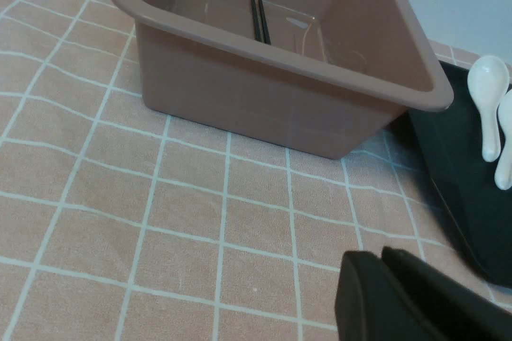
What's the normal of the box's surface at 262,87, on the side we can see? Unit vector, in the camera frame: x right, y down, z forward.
(-0.10, 0.87, -0.49)
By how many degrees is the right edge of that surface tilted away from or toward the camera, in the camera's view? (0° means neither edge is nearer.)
8° toward
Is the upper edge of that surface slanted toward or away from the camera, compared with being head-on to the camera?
toward
